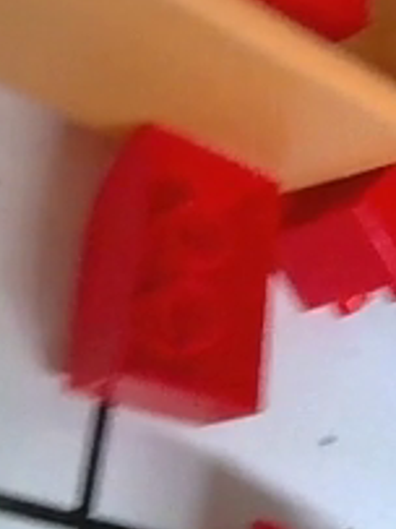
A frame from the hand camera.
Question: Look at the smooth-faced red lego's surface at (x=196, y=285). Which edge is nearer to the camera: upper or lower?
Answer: Lower.

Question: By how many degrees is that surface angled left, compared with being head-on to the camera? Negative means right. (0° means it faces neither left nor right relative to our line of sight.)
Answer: -34

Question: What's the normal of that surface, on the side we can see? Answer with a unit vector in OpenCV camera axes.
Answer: [0.55, -0.24, -0.80]

